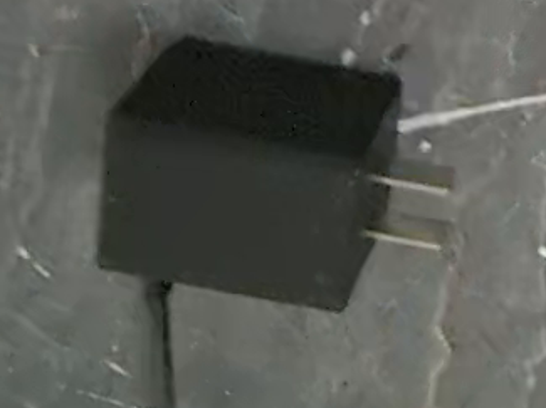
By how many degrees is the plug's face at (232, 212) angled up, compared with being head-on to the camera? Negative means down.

-40

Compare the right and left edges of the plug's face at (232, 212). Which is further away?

The left edge

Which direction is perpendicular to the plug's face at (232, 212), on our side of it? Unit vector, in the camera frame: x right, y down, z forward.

(-0.35, 0.59, -0.72)

